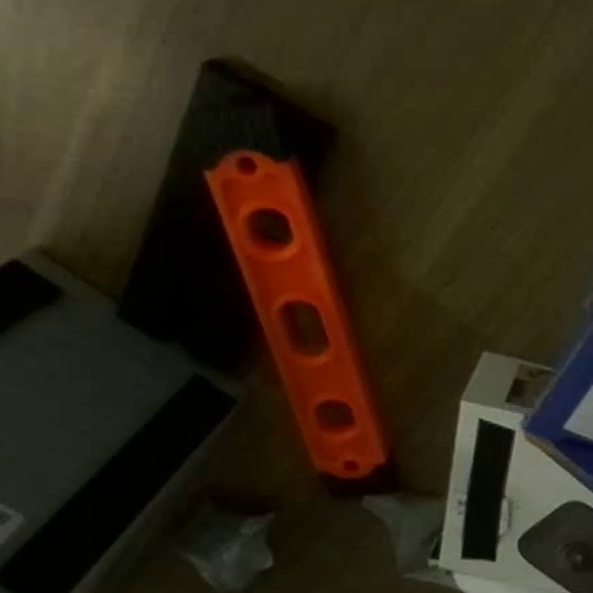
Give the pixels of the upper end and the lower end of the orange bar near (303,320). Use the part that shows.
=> (243,149) and (359,479)
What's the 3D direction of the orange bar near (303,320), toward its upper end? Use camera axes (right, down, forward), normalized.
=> x=-0.27, y=-0.88, z=-0.39
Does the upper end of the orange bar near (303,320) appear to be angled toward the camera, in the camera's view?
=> yes
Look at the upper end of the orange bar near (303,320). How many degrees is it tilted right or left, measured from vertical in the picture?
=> left by 19 degrees
